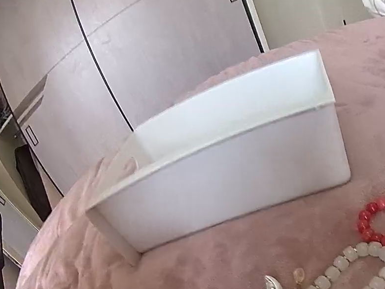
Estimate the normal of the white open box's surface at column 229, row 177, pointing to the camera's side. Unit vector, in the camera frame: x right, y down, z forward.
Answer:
x=-0.18, y=0.58, z=-0.80
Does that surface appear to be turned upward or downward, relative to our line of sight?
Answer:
Down
